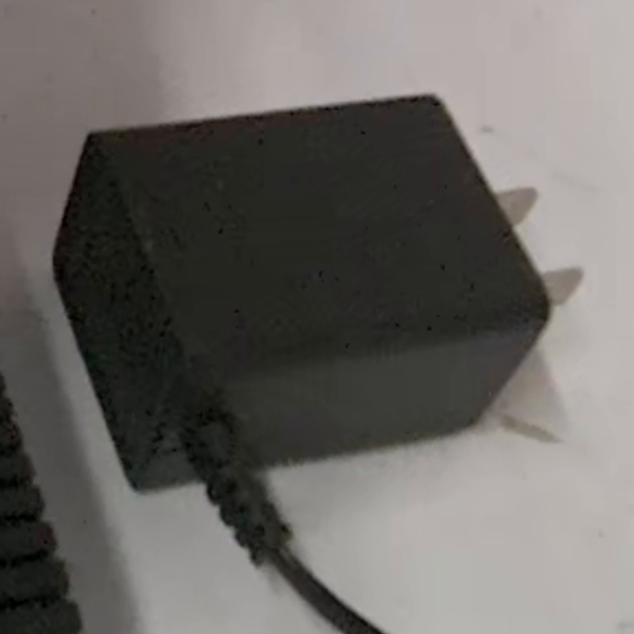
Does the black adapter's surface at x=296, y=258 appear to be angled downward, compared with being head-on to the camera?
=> No
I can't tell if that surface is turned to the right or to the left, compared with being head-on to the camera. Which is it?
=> Right
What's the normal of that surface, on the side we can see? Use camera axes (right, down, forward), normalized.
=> (0.32, -0.57, -0.75)
